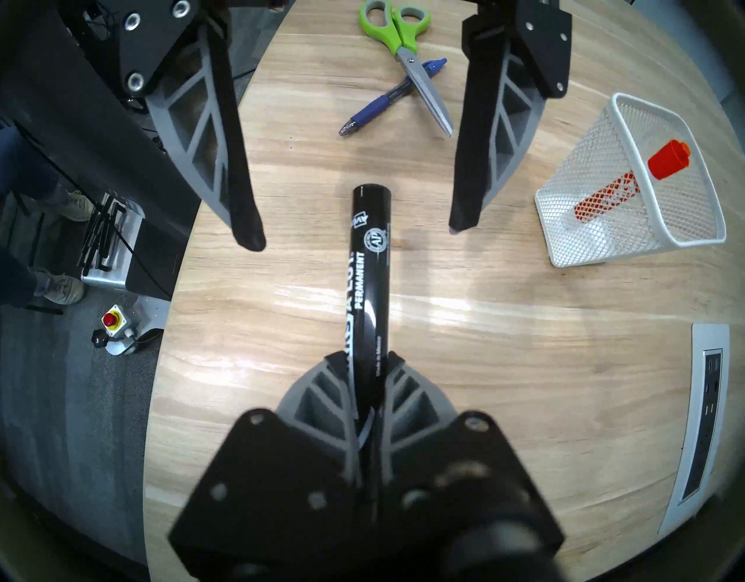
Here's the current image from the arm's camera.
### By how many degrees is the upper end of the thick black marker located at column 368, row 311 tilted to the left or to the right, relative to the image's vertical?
1° to the right

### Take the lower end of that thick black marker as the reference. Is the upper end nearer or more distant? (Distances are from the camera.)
More distant

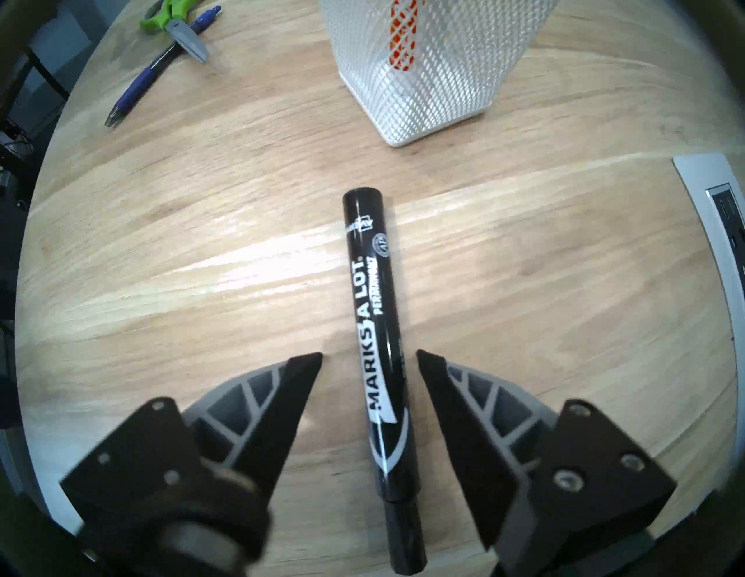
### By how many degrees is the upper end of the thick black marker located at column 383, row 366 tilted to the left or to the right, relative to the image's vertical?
7° to the left

